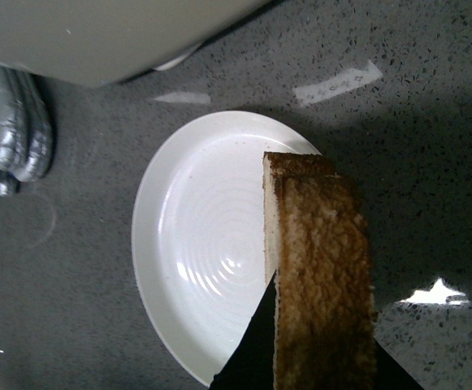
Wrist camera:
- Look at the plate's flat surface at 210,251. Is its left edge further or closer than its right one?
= Further.
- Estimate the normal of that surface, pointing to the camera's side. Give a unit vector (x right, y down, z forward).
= x=-0.59, y=0.03, z=-0.81
